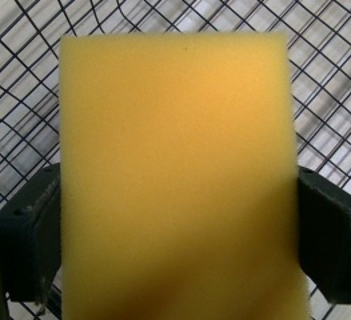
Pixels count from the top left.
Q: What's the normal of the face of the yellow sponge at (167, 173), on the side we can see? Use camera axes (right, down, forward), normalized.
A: (0.13, -0.03, -0.99)
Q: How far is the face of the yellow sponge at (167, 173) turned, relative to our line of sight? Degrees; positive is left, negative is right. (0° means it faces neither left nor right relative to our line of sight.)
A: -6
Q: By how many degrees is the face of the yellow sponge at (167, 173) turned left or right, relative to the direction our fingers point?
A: right by 2 degrees
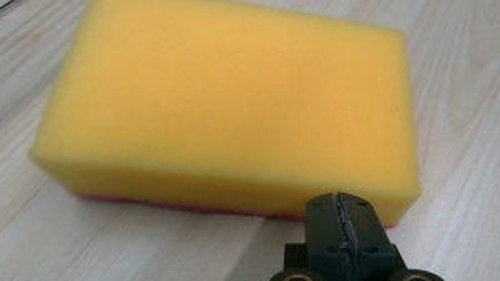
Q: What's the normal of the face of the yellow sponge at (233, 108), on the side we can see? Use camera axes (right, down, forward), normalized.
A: (0.03, -0.52, -0.85)
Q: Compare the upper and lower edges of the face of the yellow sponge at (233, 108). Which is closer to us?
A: lower
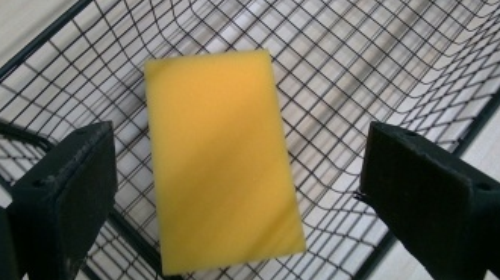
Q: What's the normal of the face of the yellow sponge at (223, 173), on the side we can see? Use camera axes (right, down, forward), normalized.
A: (0.14, -0.16, -0.98)
